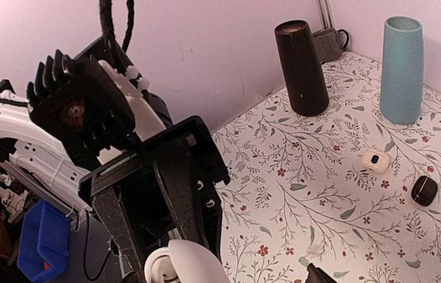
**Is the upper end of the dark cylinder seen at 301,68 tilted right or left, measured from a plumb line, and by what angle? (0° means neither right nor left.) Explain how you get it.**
Ends: upper 290,21; lower 310,116
Axis, lower to upper (right, down, forward): x=-0.37, y=-0.69, z=-0.62
Up: x=-0.40, y=-0.66, z=-0.64
Result: right by 2 degrees

